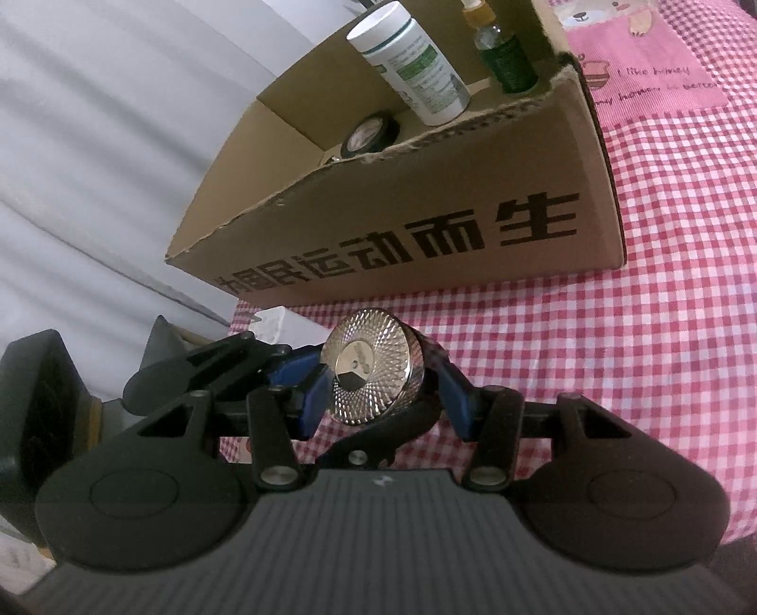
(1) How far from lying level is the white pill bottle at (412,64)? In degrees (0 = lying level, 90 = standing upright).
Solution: 84 degrees
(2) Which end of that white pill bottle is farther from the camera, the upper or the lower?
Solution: the lower end
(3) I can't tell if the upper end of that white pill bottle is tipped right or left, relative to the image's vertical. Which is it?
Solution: left
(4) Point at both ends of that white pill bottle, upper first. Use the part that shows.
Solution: (370,13) and (451,119)
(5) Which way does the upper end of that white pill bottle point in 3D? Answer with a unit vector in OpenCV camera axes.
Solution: (-0.60, -0.43, -0.68)
